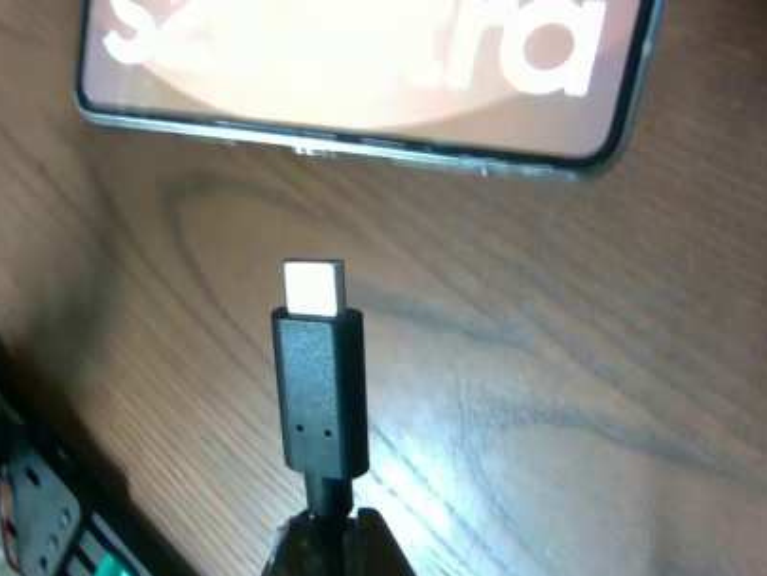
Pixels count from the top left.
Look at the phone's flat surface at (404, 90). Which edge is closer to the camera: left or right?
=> The right edge
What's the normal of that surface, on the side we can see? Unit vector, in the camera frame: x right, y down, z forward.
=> x=-0.31, y=0.08, z=-0.95
